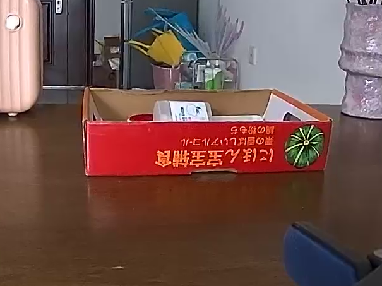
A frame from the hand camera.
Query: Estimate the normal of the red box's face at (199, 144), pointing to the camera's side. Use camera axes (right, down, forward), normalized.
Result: x=0.21, y=0.35, z=-0.91
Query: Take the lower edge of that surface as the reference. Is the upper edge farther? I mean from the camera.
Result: no
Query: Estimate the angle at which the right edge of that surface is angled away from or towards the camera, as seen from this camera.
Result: 14 degrees away from the camera
